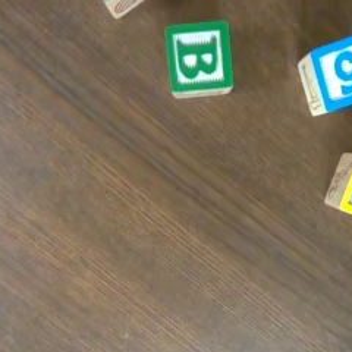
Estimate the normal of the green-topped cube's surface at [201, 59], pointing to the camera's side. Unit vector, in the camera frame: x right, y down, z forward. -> (-0.06, 0.06, -1.00)
